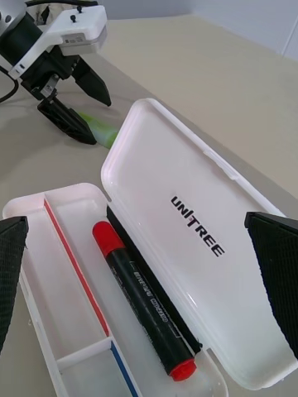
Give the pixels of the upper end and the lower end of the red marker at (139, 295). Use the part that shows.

(96, 223) and (189, 377)

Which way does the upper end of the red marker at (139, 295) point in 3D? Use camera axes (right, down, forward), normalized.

[-0.51, -0.65, 0.56]

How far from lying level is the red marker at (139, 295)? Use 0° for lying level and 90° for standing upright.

1 deg

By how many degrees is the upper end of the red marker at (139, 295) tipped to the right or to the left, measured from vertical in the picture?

31 deg to the left

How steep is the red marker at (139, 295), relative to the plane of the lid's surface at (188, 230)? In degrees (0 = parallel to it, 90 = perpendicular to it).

2 deg

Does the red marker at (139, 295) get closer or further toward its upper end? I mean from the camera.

Further

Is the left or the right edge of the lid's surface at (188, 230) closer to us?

The right edge

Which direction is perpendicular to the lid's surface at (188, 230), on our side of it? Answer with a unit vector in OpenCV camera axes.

[-0.71, -0.01, -0.71]

